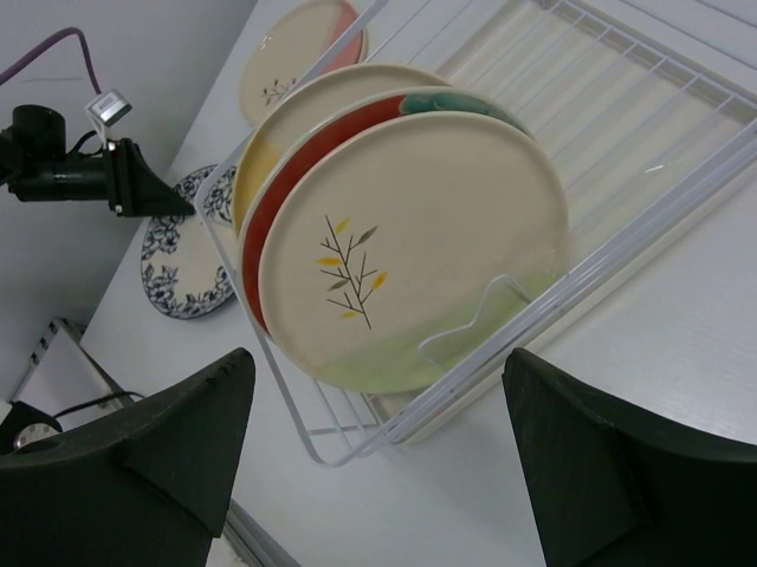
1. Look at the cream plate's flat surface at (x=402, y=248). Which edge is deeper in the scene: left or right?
the right edge
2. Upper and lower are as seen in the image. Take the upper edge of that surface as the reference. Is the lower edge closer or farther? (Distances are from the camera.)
farther
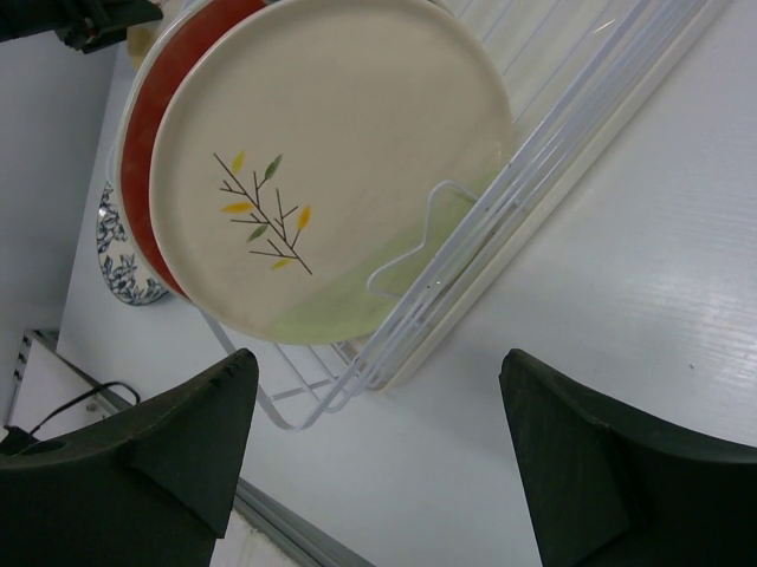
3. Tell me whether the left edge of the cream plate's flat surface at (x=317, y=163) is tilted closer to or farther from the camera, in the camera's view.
closer to the camera
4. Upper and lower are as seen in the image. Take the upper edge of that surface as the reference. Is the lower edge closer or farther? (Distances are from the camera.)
farther
